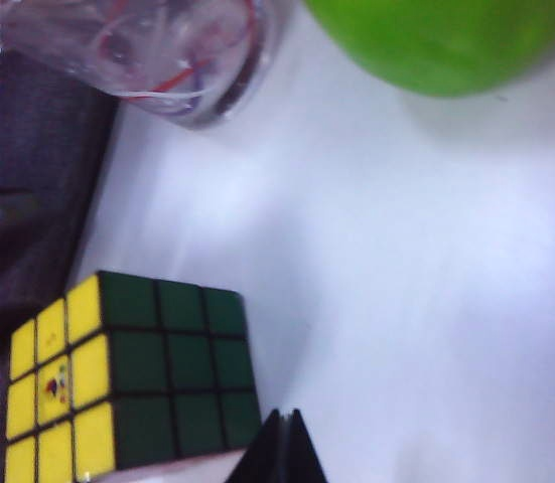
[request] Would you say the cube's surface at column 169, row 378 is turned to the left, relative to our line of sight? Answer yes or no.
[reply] no
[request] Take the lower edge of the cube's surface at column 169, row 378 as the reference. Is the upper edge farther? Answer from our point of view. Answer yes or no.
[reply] yes
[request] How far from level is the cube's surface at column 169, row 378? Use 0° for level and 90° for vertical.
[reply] 88 degrees
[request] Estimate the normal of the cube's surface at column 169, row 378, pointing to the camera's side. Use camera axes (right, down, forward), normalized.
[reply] [0.72, -0.45, -0.53]
